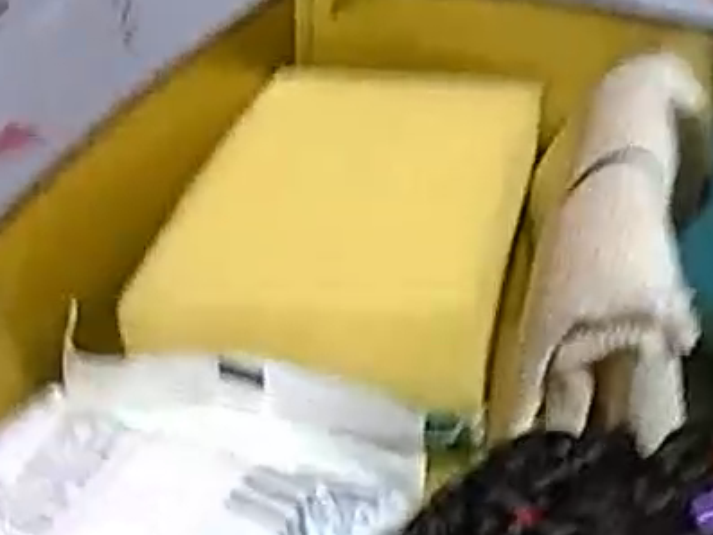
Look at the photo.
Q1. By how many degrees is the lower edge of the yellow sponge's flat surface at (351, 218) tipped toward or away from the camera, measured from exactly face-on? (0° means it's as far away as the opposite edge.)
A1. toward the camera by 56°

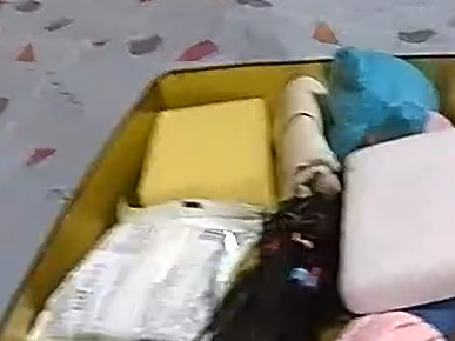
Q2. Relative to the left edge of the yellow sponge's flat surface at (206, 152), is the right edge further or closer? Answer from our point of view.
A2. closer

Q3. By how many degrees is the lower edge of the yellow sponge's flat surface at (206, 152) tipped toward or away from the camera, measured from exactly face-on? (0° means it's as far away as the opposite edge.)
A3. toward the camera by 59°

